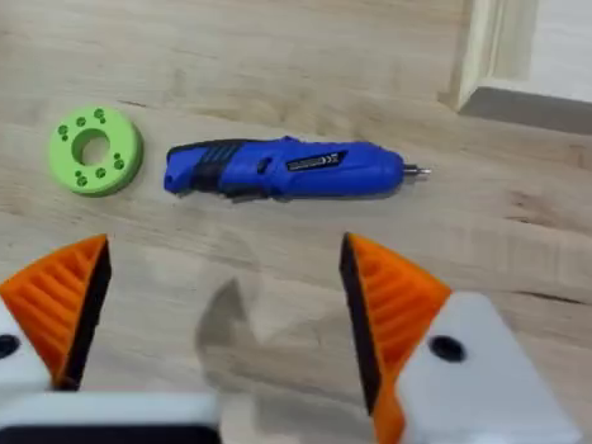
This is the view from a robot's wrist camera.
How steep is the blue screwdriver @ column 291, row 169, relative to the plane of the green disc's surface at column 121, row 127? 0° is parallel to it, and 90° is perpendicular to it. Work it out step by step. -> Ends: left column 164, row 164; right column 429, row 175
Axis, right to left (right, down, forward): x=-1.00, y=-0.06, z=0.00
Other normal: x=0.05, y=-0.21, z=-0.98
Result: 2 deg
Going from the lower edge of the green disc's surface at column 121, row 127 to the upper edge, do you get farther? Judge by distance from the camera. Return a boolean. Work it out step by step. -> Normal (right, down, forward): x=0.05, y=-0.21, z=-0.98
Result: true
